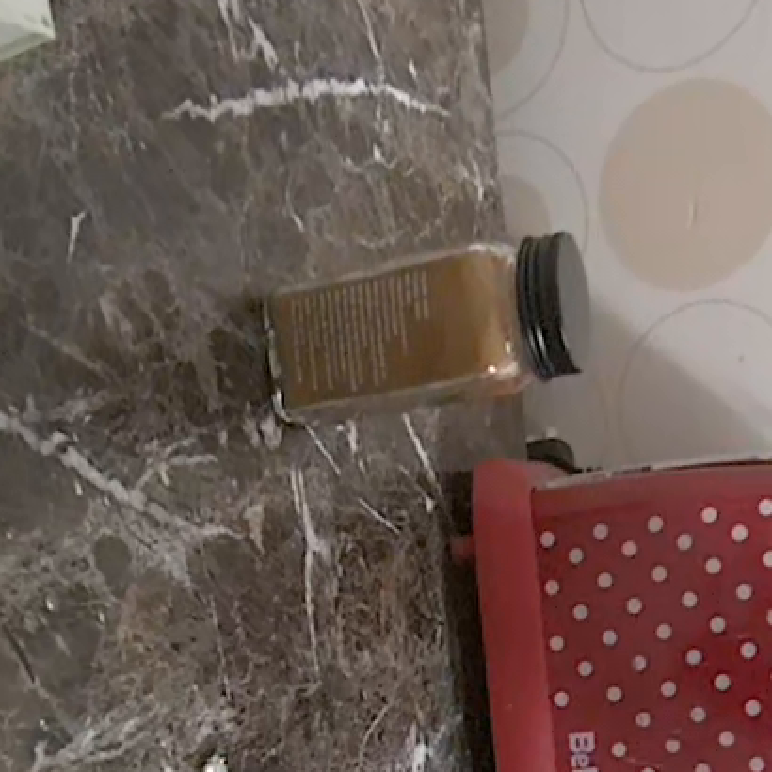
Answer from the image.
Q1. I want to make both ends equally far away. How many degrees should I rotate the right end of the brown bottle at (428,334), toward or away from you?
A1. turn it away from me by 20 degrees

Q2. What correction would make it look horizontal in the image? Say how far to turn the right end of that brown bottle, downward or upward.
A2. turn it downward by 12 degrees

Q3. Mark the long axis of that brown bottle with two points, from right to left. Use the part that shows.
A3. (588,299) and (273,368)

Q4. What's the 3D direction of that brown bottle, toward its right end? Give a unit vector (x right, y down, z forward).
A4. x=0.91, y=-0.17, z=-0.37

